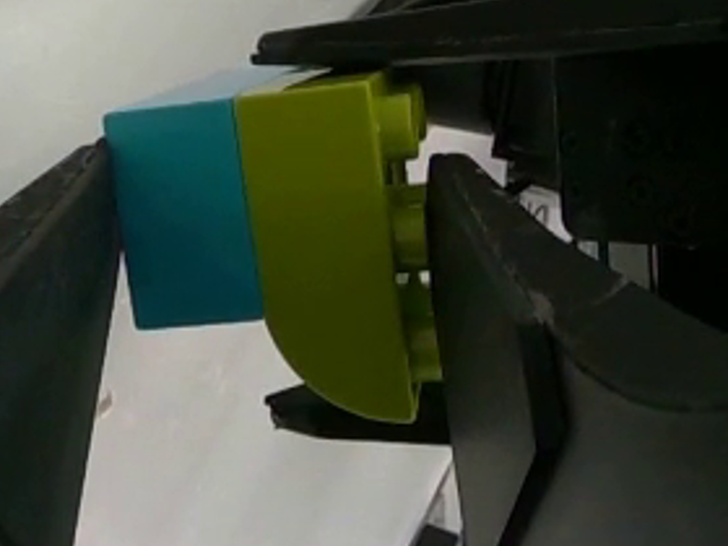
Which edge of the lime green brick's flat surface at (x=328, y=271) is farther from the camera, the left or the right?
Left
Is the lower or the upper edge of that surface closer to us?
Upper
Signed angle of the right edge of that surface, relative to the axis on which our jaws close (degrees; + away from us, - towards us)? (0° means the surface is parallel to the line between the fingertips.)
-8
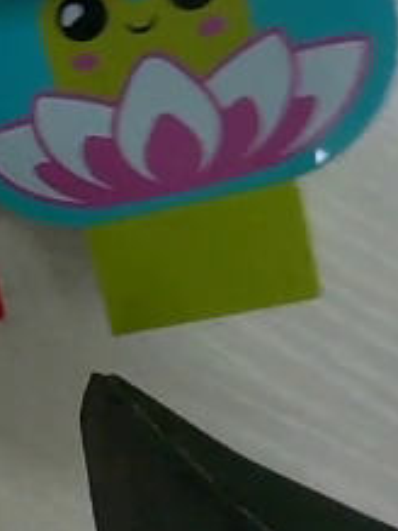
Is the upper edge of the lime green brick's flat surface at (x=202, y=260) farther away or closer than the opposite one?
Closer
